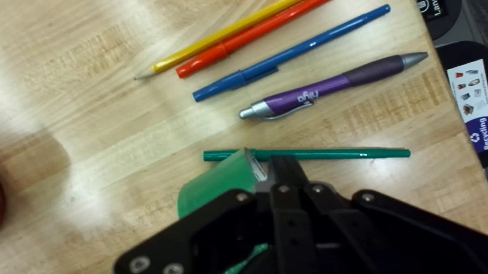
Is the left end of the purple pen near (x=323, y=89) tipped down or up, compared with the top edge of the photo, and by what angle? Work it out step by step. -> Ends: left (x=240, y=119); right (x=427, y=52)
Result: down by 20 deg
